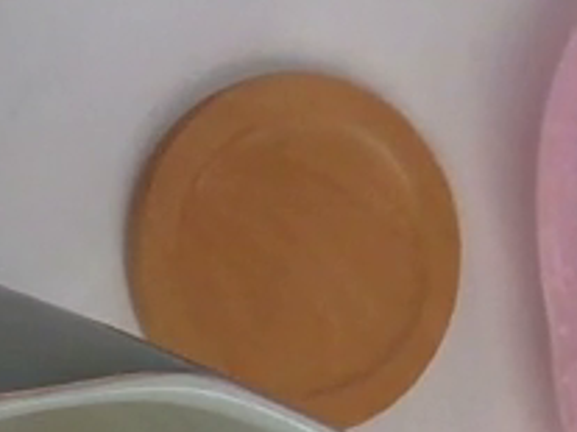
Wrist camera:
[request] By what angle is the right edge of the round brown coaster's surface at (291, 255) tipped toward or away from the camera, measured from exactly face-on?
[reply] Away by 35 degrees
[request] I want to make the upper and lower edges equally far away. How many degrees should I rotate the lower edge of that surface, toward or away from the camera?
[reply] Turn it away from the camera by 7 degrees
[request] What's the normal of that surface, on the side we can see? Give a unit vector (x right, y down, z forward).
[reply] [0.57, -0.13, -0.81]
